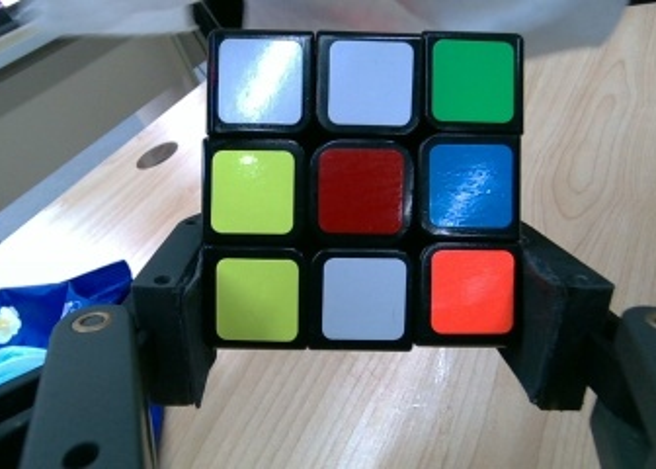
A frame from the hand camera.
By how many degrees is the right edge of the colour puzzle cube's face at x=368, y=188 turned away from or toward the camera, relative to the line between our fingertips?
0 degrees
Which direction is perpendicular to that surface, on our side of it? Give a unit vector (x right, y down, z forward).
[0.05, 0.06, -1.00]
